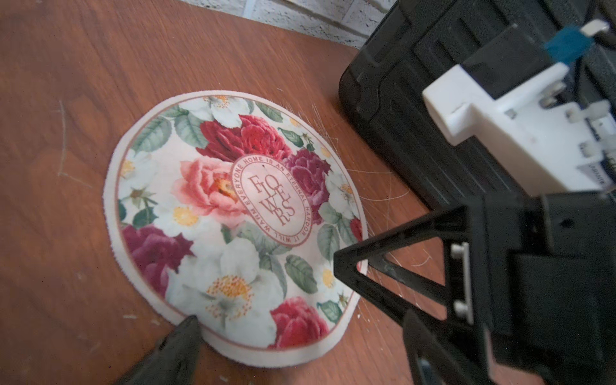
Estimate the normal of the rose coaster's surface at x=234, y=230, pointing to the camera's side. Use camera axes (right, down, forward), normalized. [0.55, -0.45, -0.71]
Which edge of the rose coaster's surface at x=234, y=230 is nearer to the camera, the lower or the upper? The lower edge
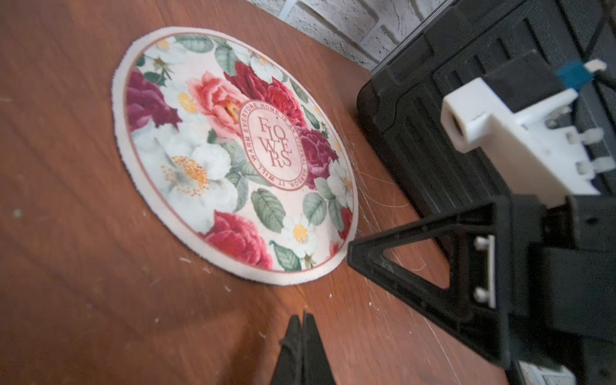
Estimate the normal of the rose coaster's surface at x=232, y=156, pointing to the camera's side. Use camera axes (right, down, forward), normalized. [0.65, -0.41, -0.64]
